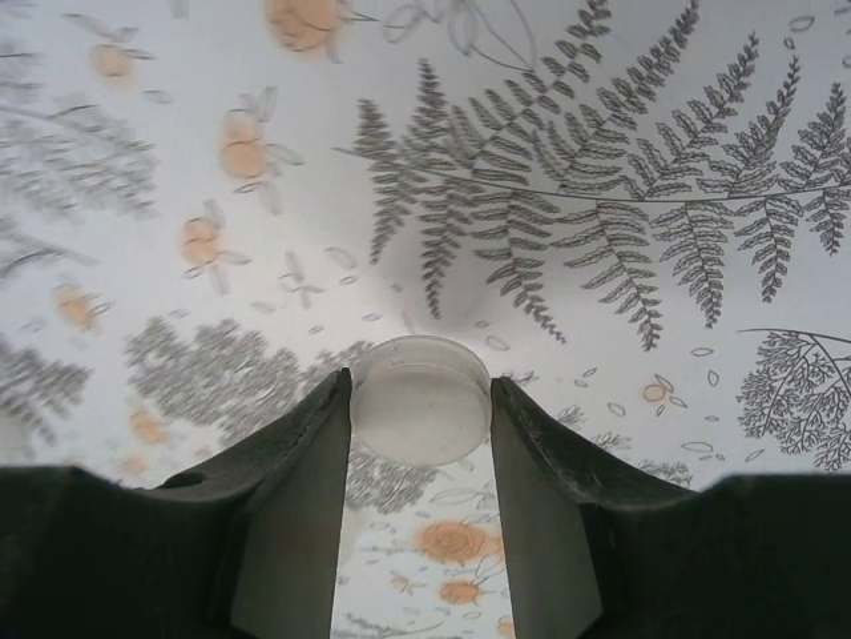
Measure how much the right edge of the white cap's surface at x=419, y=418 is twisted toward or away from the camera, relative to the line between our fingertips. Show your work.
Normal (right, down, forward): [-0.02, 0.49, -0.87]
Line between the fingertips: [1.00, 0.00, -0.01]
Result: 1° toward

